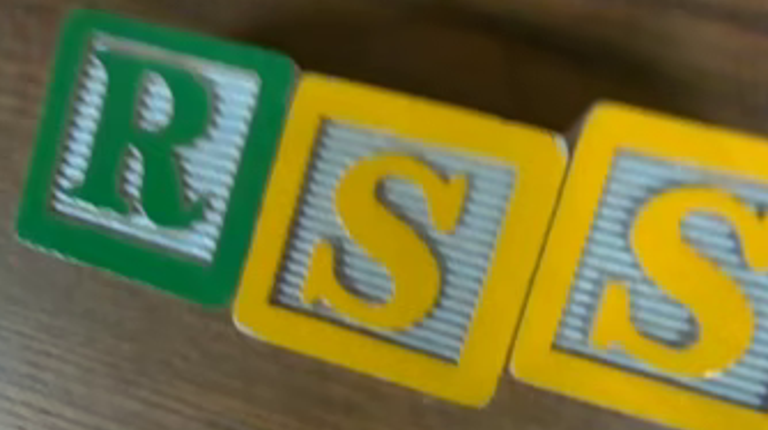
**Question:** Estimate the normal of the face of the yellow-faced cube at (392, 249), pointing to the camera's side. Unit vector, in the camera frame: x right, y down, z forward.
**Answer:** x=-0.09, y=-0.02, z=-1.00

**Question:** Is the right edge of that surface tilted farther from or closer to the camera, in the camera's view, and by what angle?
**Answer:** Closer by 5°.

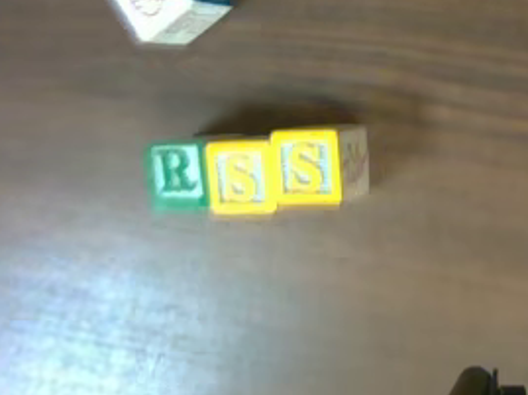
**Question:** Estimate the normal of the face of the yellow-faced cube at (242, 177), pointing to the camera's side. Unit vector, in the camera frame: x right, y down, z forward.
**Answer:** x=-0.49, y=0.21, z=-0.85

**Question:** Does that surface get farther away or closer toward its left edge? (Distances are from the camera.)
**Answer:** Farther away.

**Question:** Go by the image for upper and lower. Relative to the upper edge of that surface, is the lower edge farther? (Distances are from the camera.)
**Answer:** Yes.

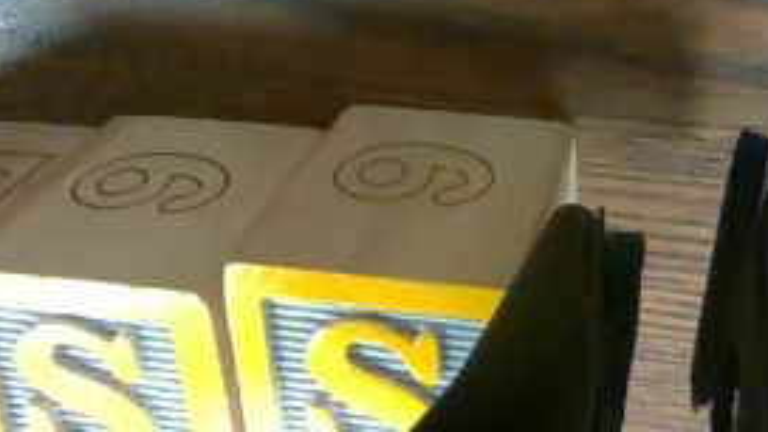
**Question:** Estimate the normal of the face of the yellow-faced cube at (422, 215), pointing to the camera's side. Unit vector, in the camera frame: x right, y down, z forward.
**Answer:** x=-0.08, y=-0.79, z=-0.61

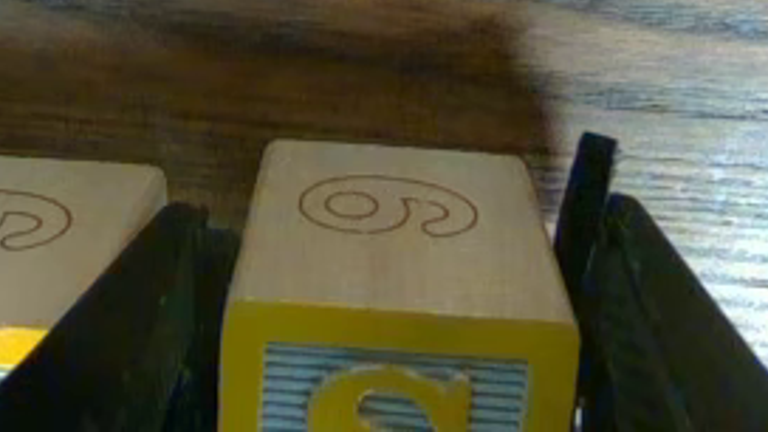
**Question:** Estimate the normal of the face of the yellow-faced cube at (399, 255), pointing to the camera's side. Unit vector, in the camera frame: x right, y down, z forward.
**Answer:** x=0.06, y=-0.87, z=-0.50

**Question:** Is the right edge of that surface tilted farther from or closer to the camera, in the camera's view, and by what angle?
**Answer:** Farther by 7°.

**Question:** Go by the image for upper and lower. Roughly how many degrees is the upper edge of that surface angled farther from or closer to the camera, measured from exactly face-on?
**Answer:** Farther by 58°.

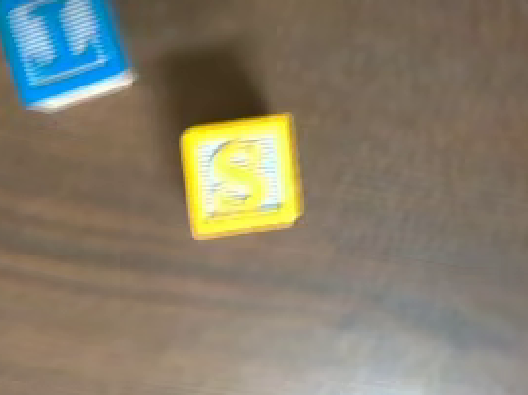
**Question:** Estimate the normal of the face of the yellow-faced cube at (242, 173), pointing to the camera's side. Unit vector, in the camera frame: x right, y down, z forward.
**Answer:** x=0.13, y=0.14, z=-0.98

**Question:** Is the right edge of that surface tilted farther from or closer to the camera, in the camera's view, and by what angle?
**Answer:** Farther by 6°.

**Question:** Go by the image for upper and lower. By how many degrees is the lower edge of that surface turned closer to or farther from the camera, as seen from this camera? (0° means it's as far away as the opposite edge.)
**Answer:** Farther by 6°.

